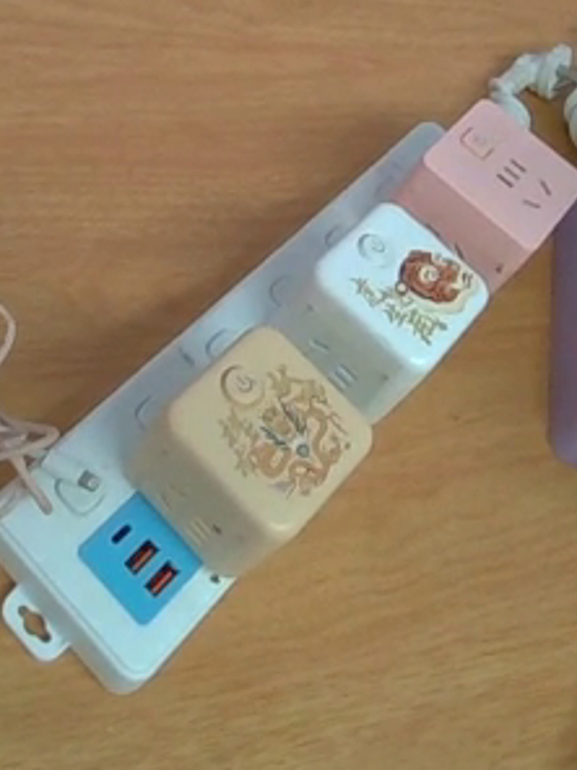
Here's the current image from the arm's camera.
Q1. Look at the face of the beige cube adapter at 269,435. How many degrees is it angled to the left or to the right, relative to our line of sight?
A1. 21° right

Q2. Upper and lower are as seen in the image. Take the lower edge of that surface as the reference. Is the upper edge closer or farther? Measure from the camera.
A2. farther

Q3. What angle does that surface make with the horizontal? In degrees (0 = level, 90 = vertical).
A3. 2°

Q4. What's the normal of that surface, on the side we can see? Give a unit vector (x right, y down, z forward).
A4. (0.35, -0.38, -0.86)

